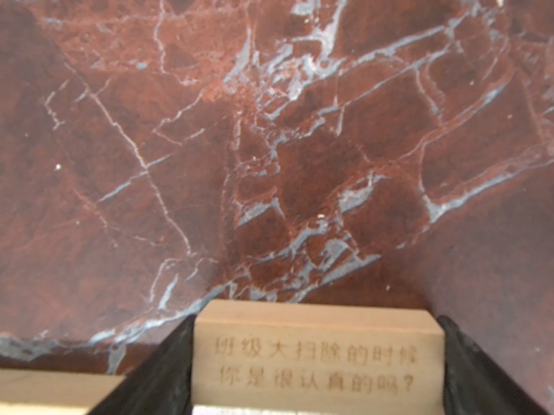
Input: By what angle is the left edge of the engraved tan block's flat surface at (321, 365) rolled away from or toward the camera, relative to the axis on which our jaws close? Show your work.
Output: Normal (right, down, forward): [-0.14, 0.09, -0.99]
Line between the fingertips: [0.99, 0.00, -0.12]
Result: Away by 1 degree.
